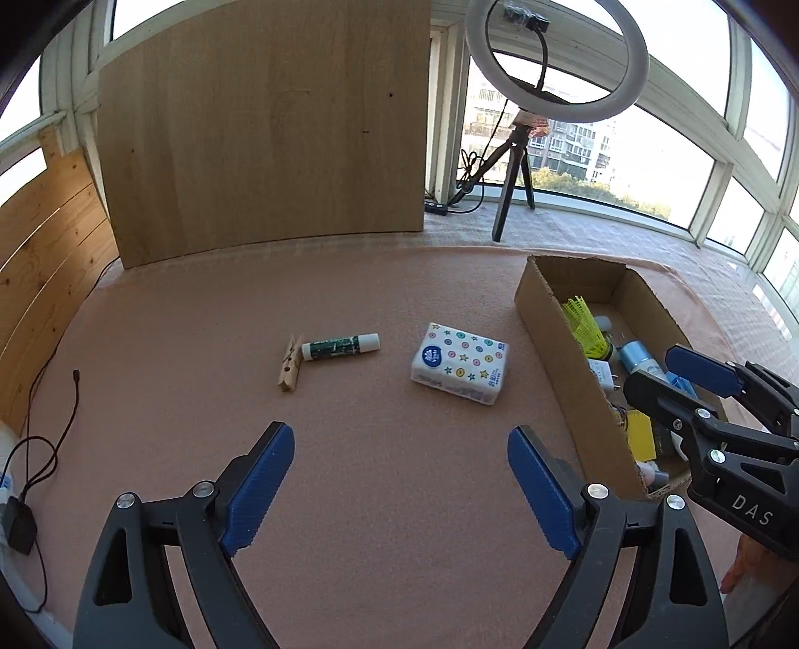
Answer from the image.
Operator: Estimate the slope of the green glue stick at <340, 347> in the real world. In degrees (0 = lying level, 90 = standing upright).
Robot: 1°
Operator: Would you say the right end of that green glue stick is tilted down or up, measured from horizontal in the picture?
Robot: up
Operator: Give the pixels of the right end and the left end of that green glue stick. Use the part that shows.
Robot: <379, 341> and <302, 353>
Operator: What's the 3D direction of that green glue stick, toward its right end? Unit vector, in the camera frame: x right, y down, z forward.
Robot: (0.97, -0.14, 0.19)
